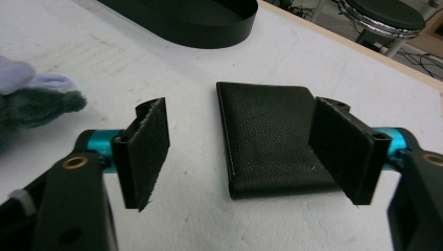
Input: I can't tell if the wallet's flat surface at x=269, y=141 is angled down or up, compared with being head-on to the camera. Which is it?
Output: up
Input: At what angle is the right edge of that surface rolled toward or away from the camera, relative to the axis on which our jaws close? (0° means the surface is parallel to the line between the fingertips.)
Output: away by 8 deg
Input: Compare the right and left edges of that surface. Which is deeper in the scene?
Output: right
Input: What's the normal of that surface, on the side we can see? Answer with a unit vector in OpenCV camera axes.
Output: (0.15, -0.63, -0.76)
